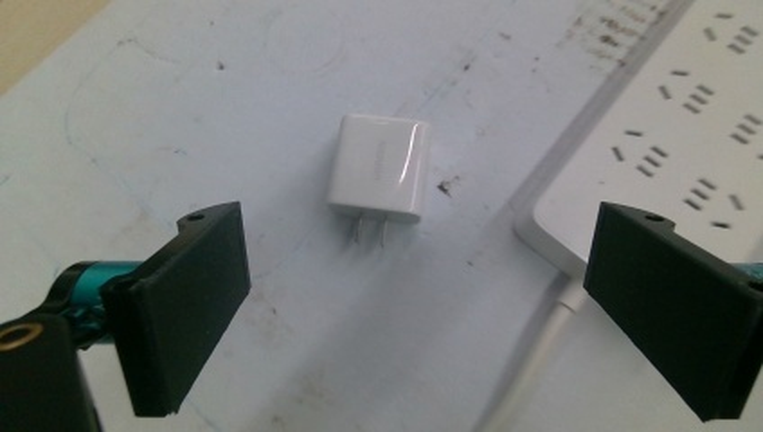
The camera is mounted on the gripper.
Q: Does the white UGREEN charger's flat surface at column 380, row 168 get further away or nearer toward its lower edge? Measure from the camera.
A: nearer
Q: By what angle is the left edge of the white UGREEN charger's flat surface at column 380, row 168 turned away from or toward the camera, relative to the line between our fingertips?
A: away from the camera by 3°
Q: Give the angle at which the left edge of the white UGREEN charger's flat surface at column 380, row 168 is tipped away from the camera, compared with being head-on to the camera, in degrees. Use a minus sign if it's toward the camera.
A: 3
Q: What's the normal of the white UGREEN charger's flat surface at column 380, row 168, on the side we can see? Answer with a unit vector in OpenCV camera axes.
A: [-0.05, -0.21, -0.98]
